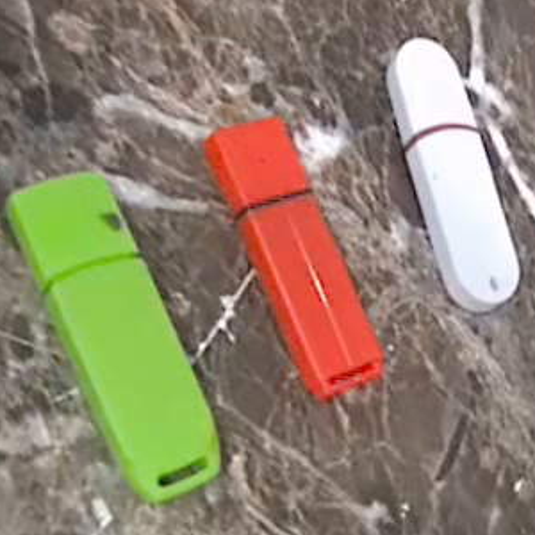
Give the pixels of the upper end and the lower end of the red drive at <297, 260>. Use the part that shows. <242, 121> and <350, 393>
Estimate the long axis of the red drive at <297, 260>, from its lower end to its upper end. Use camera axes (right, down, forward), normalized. (-0.37, -0.90, 0.24)
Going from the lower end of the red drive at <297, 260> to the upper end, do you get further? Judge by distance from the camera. yes
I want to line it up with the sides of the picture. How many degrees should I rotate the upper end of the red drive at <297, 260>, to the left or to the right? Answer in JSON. {"turn": "right", "degrees": 22}
